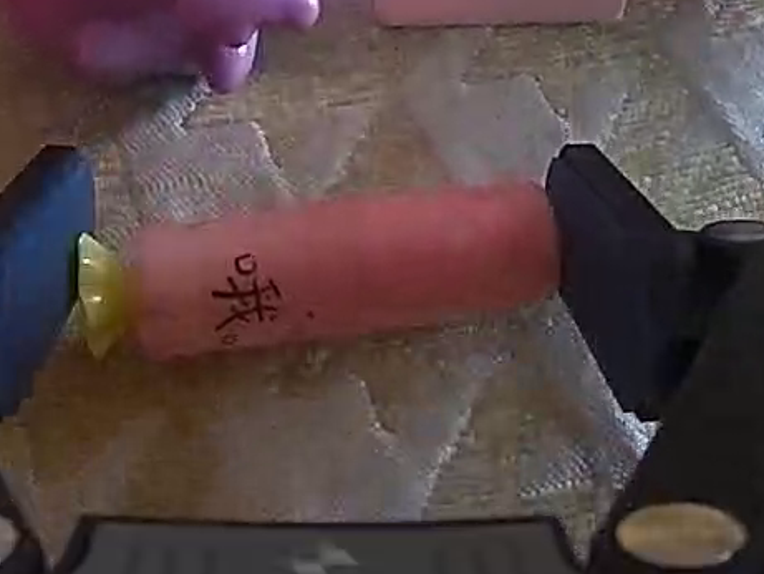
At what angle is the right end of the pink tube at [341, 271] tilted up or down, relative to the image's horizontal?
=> 8° up
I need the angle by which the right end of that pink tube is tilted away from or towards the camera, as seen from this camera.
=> 2° away from the camera
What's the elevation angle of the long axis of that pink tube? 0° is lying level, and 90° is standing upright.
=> 3°
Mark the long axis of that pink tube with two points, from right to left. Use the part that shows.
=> [555, 237] and [125, 297]
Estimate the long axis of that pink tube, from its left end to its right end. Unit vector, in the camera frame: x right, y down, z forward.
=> [0.99, -0.14, 0.07]
